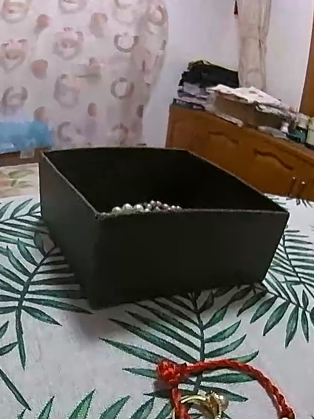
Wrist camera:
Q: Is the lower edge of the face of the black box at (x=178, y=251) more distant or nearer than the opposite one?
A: More distant.
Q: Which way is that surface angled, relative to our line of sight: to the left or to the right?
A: To the right.
